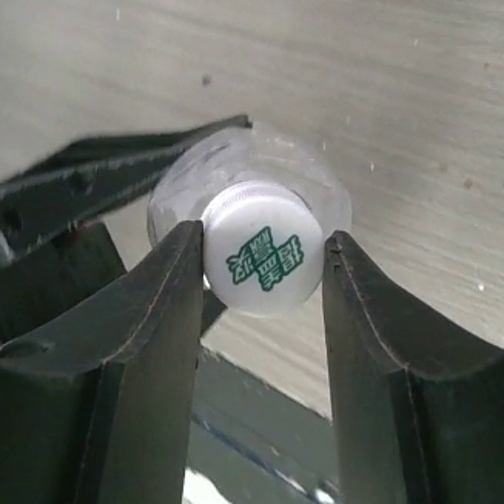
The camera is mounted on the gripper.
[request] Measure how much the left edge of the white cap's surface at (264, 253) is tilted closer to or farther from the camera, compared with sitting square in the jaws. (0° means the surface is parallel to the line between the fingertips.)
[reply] 7 degrees closer.
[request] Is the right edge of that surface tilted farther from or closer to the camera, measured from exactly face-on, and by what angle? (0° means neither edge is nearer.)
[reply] 6 degrees farther.
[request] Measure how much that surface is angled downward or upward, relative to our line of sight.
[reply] 19 degrees down.
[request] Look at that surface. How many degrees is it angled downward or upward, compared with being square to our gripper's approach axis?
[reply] 39 degrees up.
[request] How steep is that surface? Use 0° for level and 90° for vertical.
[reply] 38 degrees.
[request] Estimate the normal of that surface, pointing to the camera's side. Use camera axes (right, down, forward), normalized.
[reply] x=0.09, y=0.32, z=-0.94
